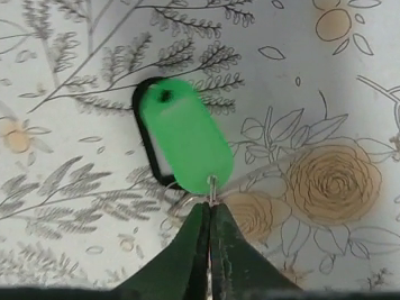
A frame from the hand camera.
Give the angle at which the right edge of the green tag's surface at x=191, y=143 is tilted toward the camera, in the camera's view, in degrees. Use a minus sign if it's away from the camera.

6

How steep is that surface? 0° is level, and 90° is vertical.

23 degrees

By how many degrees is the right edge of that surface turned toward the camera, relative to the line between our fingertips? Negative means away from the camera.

3

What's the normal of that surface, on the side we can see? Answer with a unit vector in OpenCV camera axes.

(-0.09, -0.03, -1.00)

